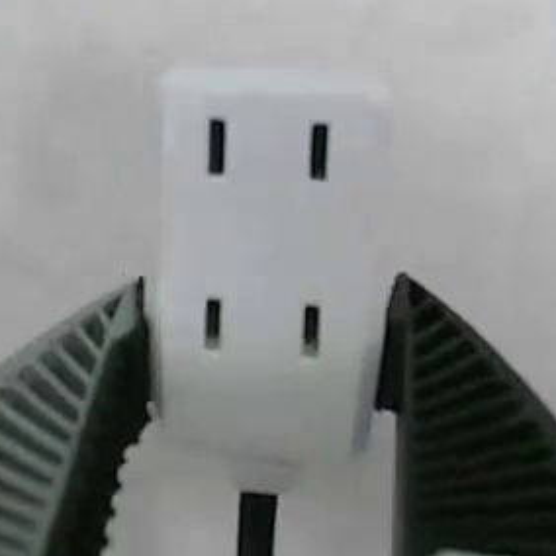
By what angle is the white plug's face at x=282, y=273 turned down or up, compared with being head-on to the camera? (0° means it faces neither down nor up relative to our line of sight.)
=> down by 21 degrees
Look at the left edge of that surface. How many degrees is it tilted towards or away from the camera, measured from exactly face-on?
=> away by 1 degree
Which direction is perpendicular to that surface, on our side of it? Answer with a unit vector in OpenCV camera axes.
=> (-0.03, 0.37, -0.93)
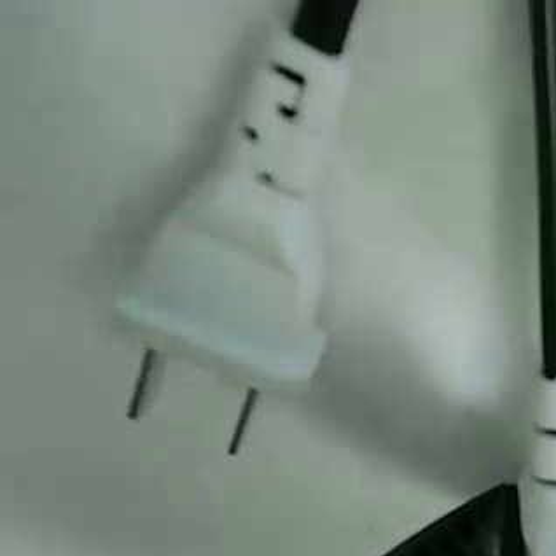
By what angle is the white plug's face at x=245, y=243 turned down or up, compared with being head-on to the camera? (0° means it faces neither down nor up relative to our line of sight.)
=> down by 24 degrees
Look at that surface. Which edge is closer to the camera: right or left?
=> right
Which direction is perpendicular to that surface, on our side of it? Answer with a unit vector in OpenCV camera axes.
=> (-0.29, 0.43, -0.86)
